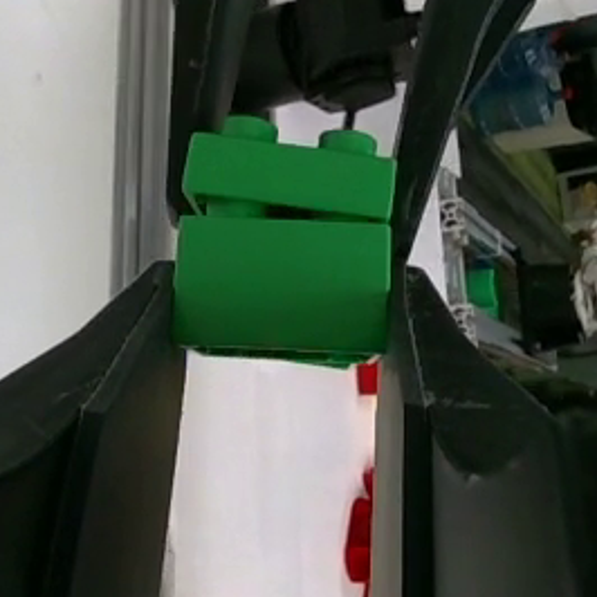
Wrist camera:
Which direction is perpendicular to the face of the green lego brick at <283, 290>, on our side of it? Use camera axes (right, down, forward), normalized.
[0.01, -0.06, -1.00]

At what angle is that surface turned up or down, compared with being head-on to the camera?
4 degrees up

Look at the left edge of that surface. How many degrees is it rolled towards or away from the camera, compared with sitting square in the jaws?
1 degree towards

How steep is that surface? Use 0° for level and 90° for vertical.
62 degrees

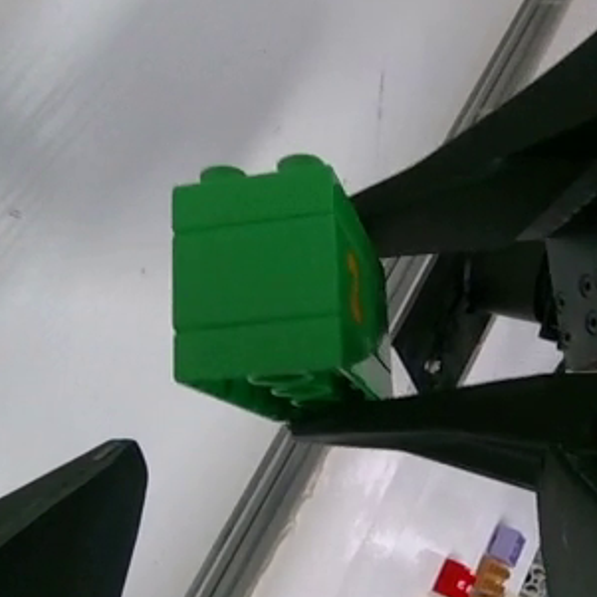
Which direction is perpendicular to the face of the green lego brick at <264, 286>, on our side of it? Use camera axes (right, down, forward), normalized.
[-0.27, -0.26, -0.93]

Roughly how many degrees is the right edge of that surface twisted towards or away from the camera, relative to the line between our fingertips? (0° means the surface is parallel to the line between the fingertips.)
11 degrees towards

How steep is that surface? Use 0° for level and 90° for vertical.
73 degrees

